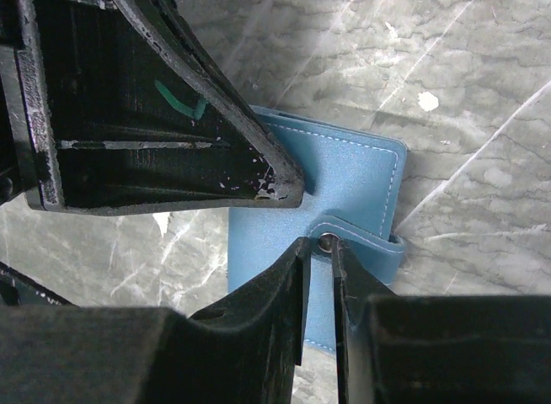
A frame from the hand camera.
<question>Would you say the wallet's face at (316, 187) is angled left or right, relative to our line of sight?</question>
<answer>Left</answer>
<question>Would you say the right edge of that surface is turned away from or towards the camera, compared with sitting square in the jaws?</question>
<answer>Towards the camera</answer>
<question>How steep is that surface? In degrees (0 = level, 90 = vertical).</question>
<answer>2°</answer>
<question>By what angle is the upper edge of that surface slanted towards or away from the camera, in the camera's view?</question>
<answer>Towards the camera by 17°</answer>
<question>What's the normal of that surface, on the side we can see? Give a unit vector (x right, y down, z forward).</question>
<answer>x=-0.48, y=0.31, z=-0.82</answer>
